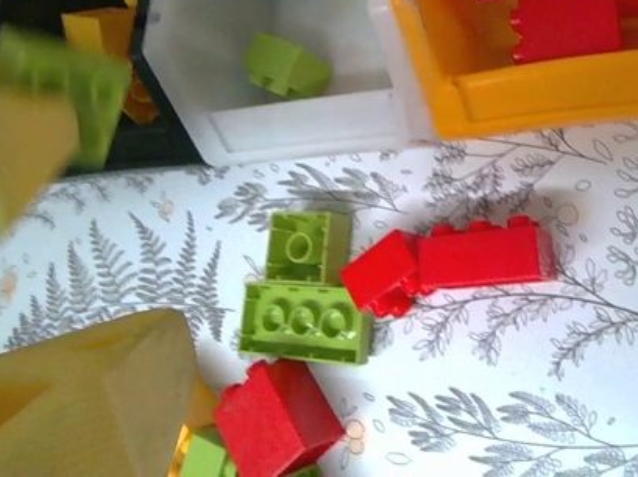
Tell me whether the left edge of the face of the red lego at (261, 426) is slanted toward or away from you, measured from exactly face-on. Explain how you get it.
Normal (right, down, forward): x=-0.53, y=-0.11, z=-0.84
Result: away from me
